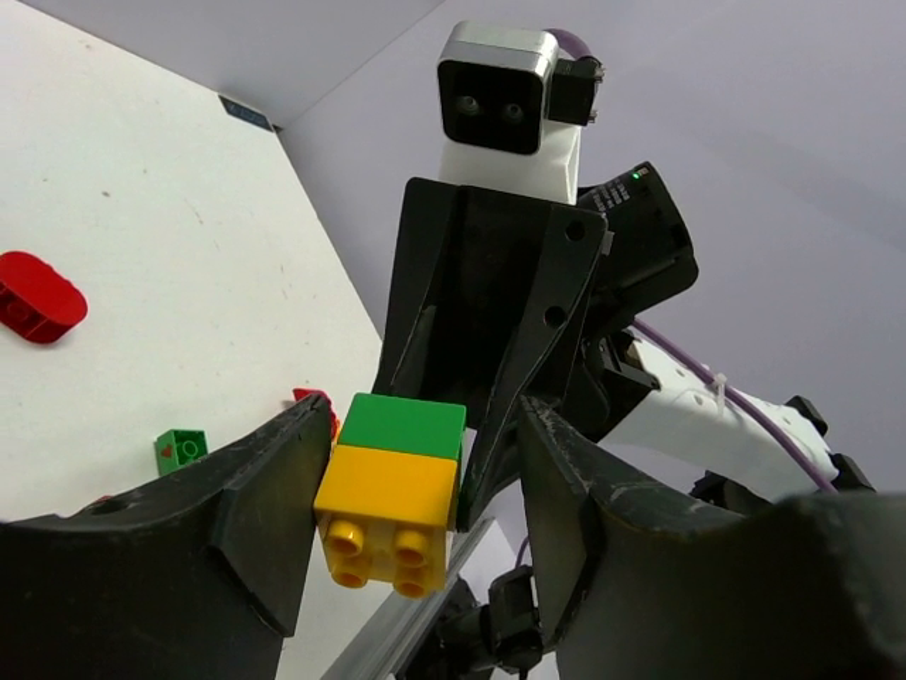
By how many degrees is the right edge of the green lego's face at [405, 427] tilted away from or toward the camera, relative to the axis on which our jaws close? 2 deg away
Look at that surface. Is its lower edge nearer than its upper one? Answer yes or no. yes
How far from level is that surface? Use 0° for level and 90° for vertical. 54 deg
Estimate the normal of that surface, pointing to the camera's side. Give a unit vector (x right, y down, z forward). [0.04, -0.77, -0.64]
